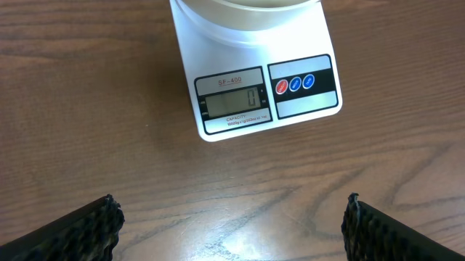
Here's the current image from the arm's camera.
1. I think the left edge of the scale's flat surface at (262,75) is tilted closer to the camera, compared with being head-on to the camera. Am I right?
Yep.
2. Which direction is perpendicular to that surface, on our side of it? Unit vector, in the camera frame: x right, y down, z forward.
[0.13, 0.00, -0.99]
